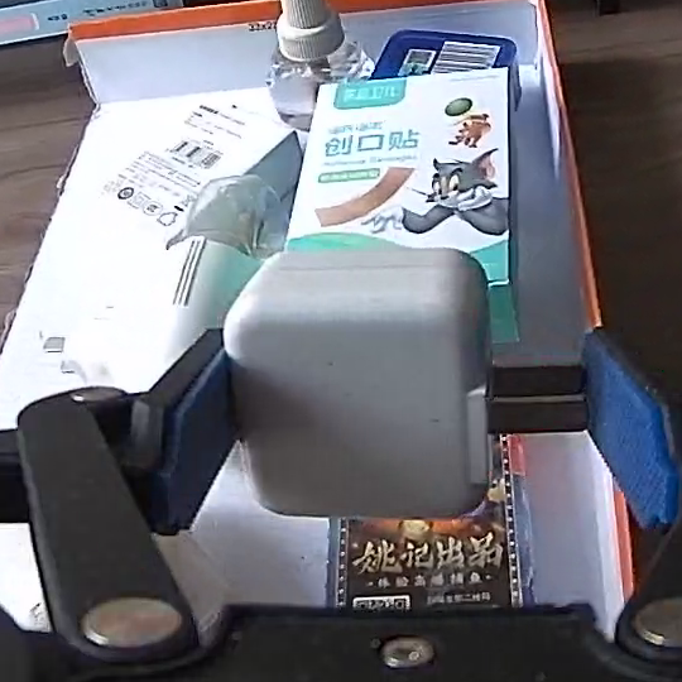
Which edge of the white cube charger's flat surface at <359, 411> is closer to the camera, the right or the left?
Right
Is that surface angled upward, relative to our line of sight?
No
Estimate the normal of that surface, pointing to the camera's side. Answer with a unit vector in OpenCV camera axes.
x=-0.18, y=0.35, z=-0.92
